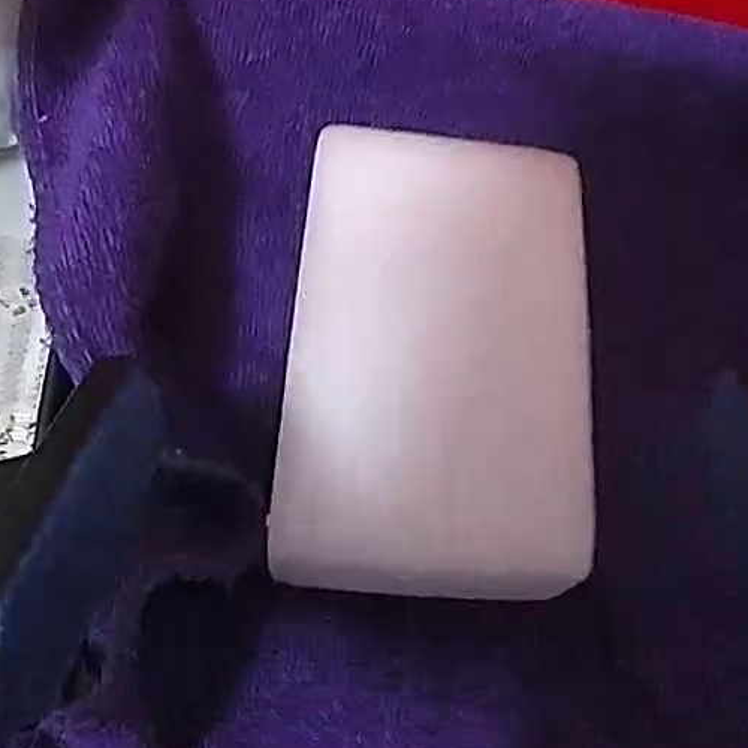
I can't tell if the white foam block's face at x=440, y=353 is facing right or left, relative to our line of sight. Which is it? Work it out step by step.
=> Normal (right, down, forward): (0.13, -0.31, -0.94)
Result: Right.
